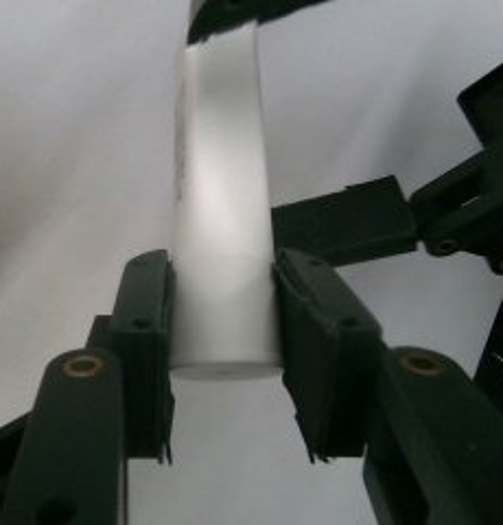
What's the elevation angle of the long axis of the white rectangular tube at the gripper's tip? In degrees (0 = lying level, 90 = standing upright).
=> 2°
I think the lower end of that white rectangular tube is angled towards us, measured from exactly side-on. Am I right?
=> yep
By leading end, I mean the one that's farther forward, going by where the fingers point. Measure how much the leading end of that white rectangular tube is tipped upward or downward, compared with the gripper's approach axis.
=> up by 52°
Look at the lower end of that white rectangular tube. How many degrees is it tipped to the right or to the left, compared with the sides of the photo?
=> right by 1°
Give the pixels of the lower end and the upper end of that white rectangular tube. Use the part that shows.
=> 224,379 and 220,26
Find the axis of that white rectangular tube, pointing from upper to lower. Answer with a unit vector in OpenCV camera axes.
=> x=0.03, y=0.94, z=-0.35
